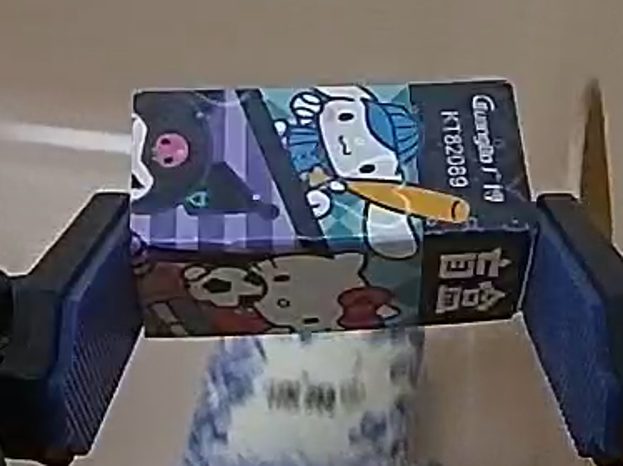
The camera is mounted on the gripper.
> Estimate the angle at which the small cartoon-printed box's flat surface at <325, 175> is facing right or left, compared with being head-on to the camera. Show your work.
Normal (right, down, forward): x=0.06, y=-0.45, z=-0.89
Result: 4 deg right.
